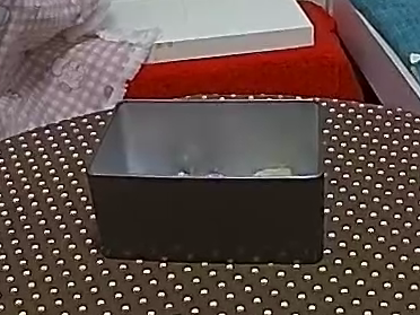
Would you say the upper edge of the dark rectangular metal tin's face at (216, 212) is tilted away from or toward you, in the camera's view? Toward me
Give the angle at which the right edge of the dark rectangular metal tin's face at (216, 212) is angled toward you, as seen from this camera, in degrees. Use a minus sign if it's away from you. 8
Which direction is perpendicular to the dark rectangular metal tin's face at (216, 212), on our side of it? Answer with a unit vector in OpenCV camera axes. x=-0.12, y=0.55, z=-0.83
